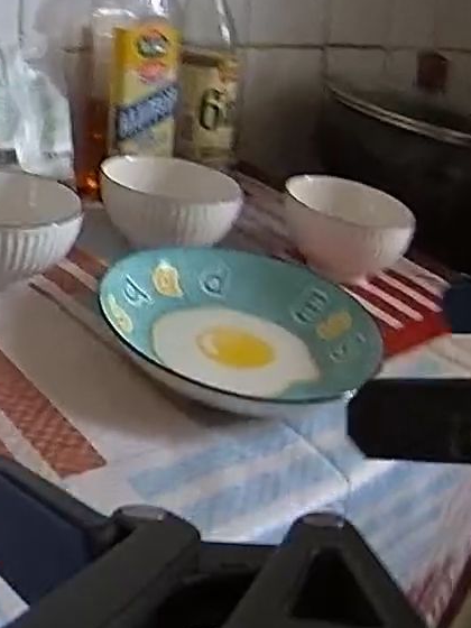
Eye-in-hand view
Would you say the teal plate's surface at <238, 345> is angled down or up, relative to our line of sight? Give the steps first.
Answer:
Normal (right, down, forward): [0.20, -0.87, -0.44]
Result: Up
